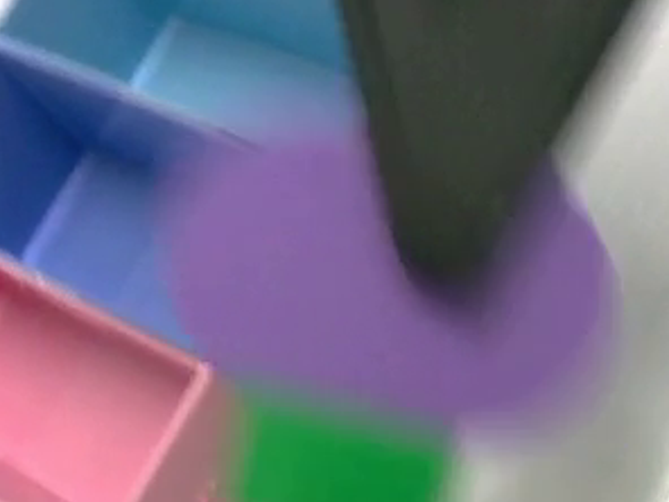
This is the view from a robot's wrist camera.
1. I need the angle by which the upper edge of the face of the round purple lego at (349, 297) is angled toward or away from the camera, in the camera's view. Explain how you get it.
Normal (right, down, forward): x=-0.23, y=-0.14, z=-0.96
Result: away from the camera by 5 degrees
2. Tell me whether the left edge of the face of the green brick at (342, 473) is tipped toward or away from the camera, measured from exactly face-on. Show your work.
Normal (right, down, forward): x=-0.21, y=-0.10, z=-0.97
Result: away from the camera
